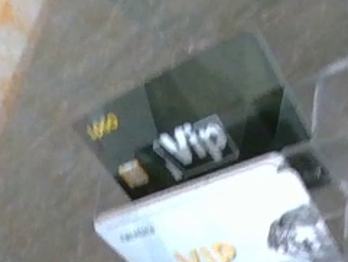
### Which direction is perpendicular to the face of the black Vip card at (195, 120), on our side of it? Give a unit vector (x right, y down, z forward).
(-0.45, 0.50, -0.74)

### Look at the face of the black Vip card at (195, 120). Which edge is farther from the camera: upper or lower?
The lower edge.

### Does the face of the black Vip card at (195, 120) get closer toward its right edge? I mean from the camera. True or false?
True.

